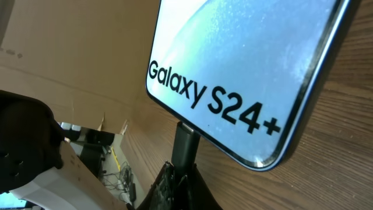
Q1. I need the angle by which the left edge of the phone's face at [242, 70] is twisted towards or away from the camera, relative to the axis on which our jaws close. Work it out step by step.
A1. Normal (right, down, forward): (-0.75, -0.05, -0.66)
Line between the fingertips: (1.00, 0.01, 0.00)
Result: Away by 49 degrees

